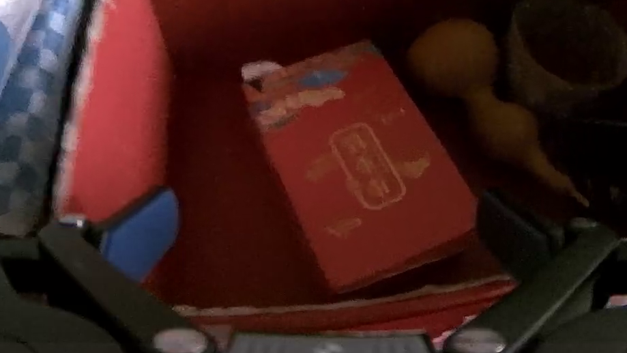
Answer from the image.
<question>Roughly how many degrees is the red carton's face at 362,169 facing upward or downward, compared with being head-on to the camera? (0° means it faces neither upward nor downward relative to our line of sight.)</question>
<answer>upward by 28°</answer>
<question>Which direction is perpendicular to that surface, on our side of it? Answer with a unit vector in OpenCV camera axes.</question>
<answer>(-0.06, -0.47, -0.88)</answer>
